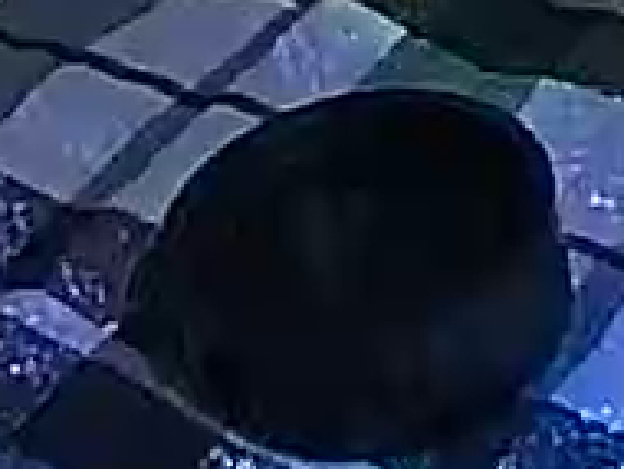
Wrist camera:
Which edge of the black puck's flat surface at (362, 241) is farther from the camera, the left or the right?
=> left
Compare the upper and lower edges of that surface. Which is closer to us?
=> lower
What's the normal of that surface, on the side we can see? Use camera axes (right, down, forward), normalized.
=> [-0.33, -0.71, -0.62]
